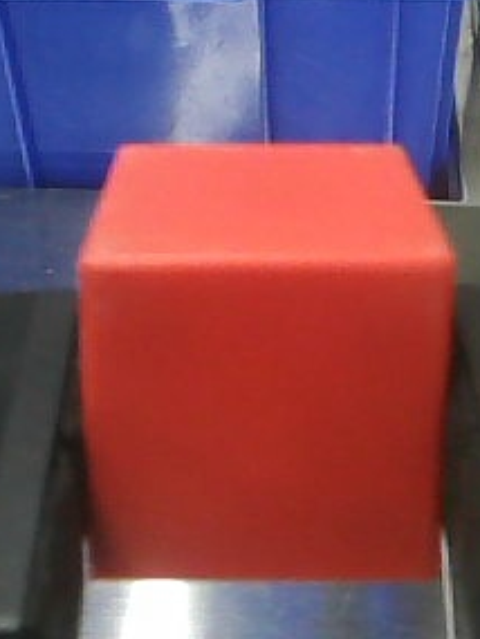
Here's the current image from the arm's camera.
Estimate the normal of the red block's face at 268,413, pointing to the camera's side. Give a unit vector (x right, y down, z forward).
(0.10, 0.63, -0.77)
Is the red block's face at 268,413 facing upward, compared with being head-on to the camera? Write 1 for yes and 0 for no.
0
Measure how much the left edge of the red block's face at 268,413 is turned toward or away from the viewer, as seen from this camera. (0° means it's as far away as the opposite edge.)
Toward by 10 degrees
